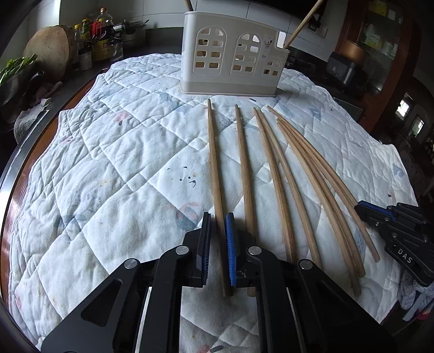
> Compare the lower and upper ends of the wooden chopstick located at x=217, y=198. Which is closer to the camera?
the lower end
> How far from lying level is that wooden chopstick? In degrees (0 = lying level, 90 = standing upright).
1 deg
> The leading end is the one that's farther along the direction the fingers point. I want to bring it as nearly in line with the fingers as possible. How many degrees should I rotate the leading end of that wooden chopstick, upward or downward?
turn it 38 deg downward
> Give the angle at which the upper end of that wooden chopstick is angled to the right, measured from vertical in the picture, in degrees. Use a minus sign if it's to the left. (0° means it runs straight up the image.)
-5
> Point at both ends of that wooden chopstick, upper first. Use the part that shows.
x=208, y=98 and x=227, y=296
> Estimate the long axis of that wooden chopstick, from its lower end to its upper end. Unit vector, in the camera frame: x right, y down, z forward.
[-0.08, -0.80, 0.59]
